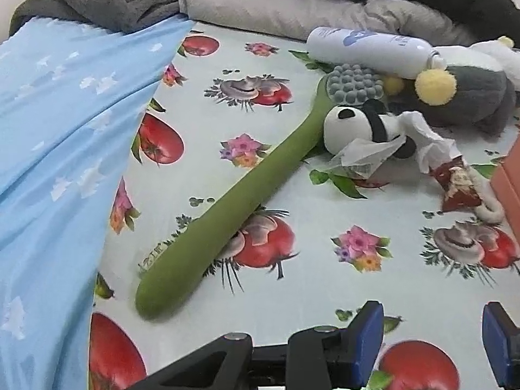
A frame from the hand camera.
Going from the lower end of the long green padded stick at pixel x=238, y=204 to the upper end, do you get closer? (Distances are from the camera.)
no
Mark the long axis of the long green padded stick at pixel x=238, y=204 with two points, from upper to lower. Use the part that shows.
x=346, y=100 and x=141, y=317
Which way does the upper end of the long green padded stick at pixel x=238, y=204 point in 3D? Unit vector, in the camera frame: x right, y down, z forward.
[0.54, -0.56, 0.63]
